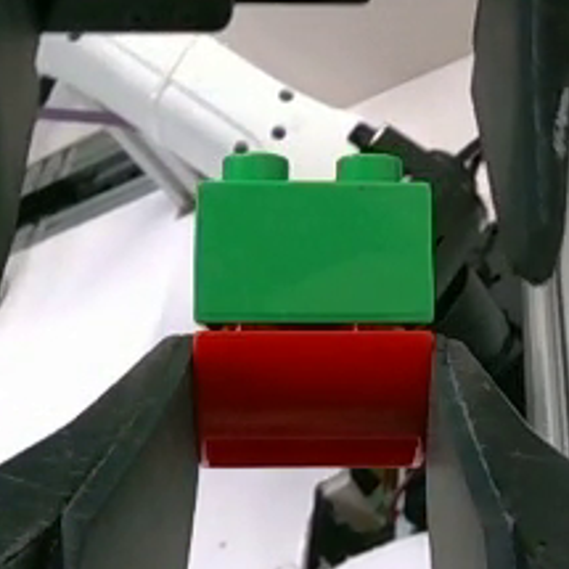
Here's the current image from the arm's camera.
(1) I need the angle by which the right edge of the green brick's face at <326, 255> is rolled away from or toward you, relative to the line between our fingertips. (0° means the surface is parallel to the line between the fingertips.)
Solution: 4 deg away from me
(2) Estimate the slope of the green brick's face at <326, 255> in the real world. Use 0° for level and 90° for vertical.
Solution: 56 deg
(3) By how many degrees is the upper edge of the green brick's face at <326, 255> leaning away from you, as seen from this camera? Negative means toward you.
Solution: 2
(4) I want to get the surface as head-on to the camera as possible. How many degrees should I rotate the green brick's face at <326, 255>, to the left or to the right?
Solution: turn it 2 deg to the left
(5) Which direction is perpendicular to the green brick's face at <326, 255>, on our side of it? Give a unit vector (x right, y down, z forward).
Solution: x=0.00, y=0.00, z=-1.00
